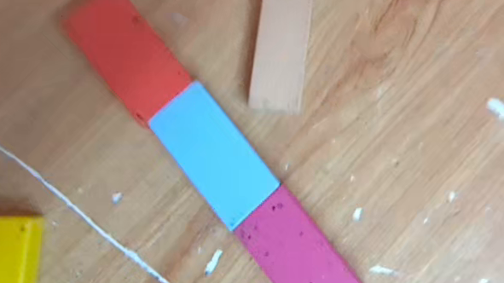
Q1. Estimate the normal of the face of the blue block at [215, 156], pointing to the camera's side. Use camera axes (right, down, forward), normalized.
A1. x=-0.09, y=-0.09, z=-0.99

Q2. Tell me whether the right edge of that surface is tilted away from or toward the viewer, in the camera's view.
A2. toward

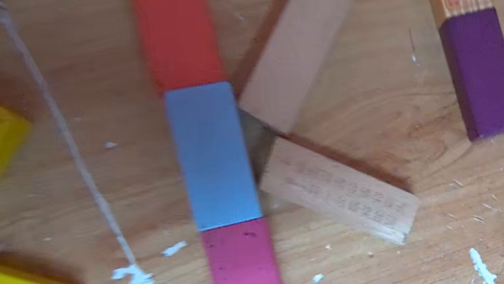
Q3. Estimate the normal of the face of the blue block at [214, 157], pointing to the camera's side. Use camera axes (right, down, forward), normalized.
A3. x=-0.12, y=-0.20, z=-0.97

